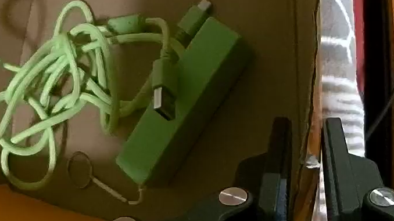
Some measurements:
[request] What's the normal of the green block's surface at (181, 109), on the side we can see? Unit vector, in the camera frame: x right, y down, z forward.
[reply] [-0.42, -0.16, -0.89]
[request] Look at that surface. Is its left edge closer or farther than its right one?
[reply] Farther.
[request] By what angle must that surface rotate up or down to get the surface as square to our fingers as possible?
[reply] Turn it 36 deg down.
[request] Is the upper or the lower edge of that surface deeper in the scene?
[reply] The upper edge.
